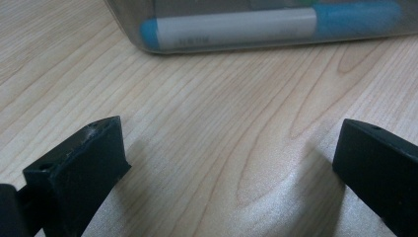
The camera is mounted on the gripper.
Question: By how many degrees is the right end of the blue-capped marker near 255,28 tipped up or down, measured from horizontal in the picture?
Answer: 5° up.

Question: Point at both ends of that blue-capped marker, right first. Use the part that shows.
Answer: 401,16 and 141,37

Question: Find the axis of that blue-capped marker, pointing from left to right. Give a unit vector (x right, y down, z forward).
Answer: x=0.99, y=-0.10, z=0.05

